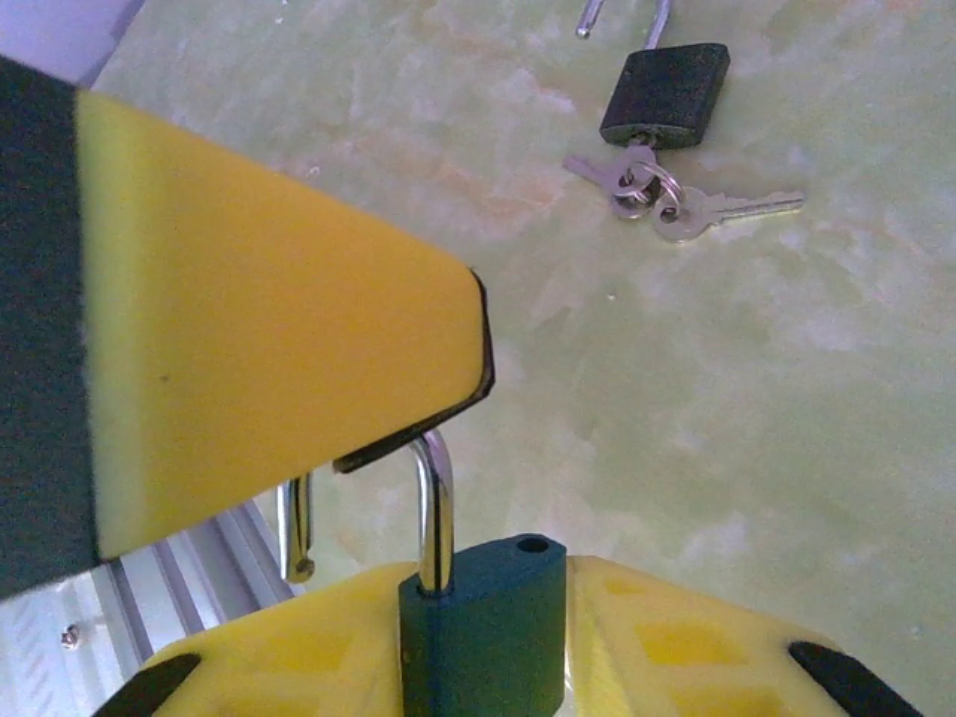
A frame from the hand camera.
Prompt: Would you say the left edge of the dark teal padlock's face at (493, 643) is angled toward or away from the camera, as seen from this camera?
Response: Toward.

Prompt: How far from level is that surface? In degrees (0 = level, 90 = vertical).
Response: 65 degrees.

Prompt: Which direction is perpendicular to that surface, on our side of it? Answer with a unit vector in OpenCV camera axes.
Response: [0.53, 0.04, -0.85]

